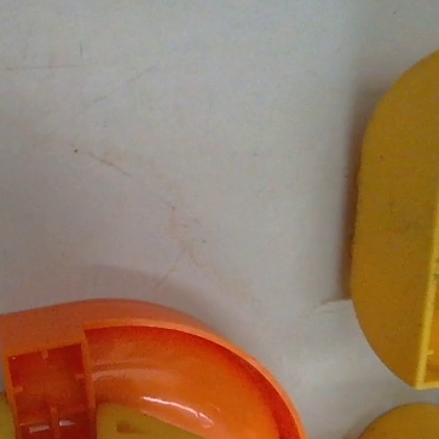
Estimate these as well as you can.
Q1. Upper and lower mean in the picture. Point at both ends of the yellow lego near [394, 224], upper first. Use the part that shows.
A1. [395, 60] and [393, 384]

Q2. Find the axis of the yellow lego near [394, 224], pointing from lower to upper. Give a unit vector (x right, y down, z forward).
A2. (-0.04, -1.00, -0.06)

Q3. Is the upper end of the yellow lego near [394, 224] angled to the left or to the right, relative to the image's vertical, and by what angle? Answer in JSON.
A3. {"direction": "none", "degrees": 0}

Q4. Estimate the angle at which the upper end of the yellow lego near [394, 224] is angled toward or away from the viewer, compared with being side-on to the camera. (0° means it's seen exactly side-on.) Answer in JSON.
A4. {"direction": "toward", "degrees": 5}

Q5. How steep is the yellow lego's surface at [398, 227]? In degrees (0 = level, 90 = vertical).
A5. 90 degrees

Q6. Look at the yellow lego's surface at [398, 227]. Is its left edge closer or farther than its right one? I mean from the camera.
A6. farther

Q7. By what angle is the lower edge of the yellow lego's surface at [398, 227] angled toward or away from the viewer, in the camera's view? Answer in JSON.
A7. {"direction": "away", "degrees": 5}

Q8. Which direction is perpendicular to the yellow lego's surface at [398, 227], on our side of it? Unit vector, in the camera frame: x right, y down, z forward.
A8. (-0.88, 0.07, -0.47)

